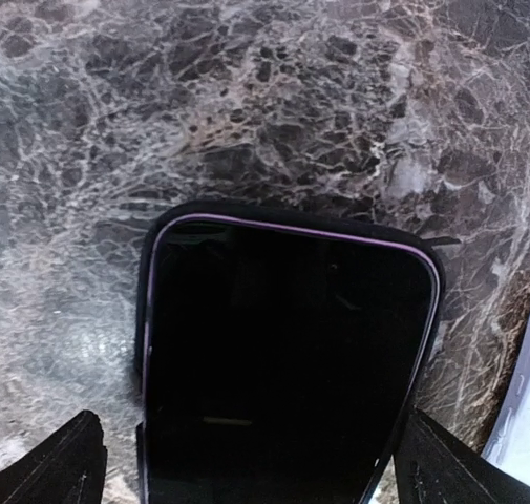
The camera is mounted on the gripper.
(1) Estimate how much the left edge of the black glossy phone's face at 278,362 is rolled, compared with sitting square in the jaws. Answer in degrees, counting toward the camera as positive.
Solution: -5
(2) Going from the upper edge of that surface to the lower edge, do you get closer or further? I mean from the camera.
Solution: Further.
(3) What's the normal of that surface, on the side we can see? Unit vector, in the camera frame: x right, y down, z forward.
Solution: (-0.05, 0.20, -0.98)
